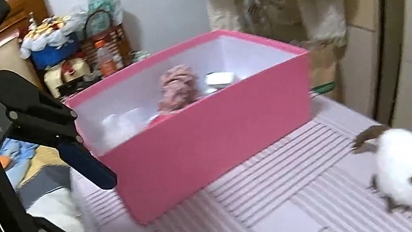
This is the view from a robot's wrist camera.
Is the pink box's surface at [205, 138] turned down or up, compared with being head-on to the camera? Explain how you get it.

Normal (right, down, forward): (0.54, 0.34, -0.77)
Result: Down

